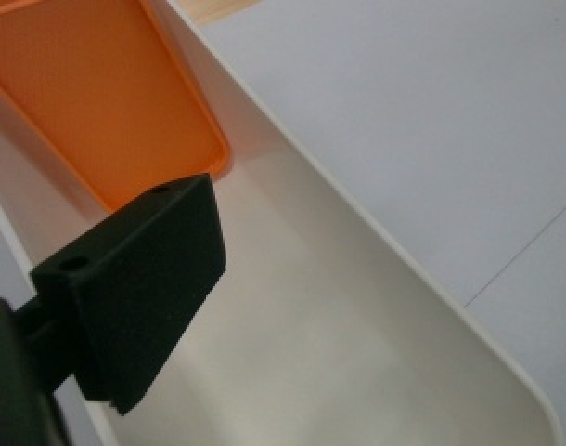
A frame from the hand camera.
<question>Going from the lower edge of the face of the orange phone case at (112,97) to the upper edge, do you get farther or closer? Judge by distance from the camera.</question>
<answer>closer</answer>
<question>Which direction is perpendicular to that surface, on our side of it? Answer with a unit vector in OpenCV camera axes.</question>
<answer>(0.40, 0.40, -0.83)</answer>
